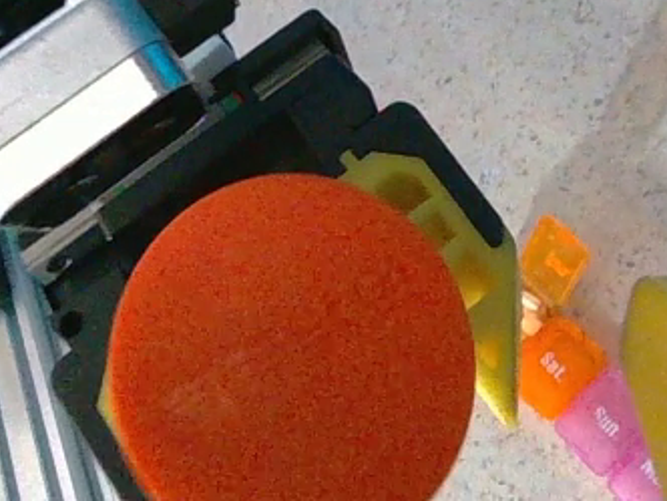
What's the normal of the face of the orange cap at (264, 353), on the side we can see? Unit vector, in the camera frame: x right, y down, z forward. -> x=0.01, y=-0.09, z=-1.00
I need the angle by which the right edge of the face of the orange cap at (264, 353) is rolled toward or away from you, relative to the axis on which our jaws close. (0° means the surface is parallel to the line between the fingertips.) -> 2° toward.
